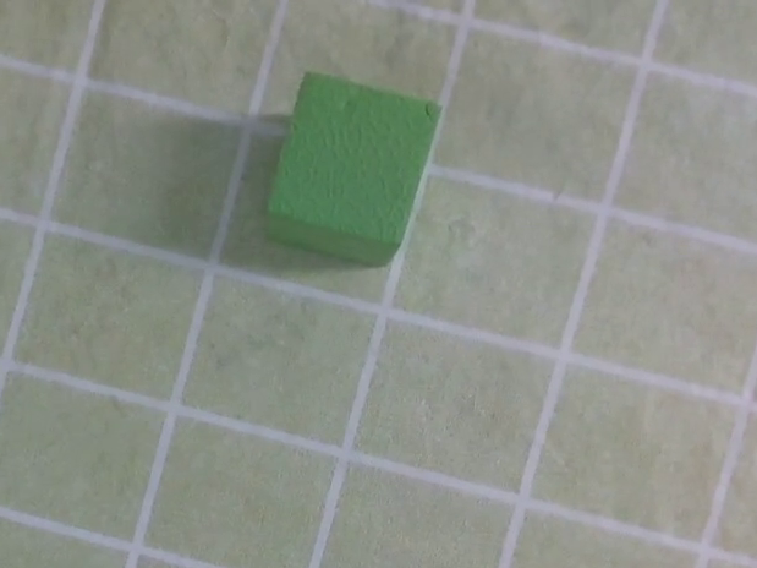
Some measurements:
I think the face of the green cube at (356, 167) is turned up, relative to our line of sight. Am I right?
Yes
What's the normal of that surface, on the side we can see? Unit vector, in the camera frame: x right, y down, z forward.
[0.10, -0.16, -0.98]
